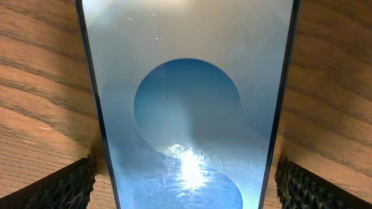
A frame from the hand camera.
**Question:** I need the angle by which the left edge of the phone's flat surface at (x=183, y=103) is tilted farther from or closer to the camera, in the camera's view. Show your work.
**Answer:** Normal (right, down, forward): (-0.01, 0.34, -0.94)
Result: Farther by 1 deg.

